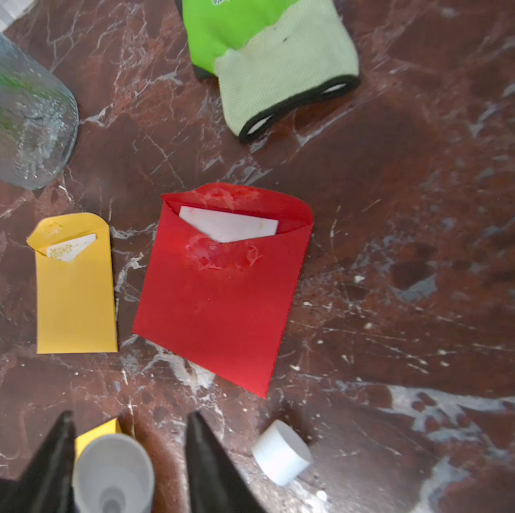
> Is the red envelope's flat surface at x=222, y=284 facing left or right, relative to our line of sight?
Left
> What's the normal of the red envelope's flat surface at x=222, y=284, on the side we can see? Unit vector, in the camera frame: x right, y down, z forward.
(-0.19, -0.09, -0.98)
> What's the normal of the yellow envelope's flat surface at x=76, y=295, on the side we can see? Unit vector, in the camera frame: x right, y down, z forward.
(-0.19, -0.10, -0.98)
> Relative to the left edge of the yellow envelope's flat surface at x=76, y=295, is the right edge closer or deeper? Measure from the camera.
Closer
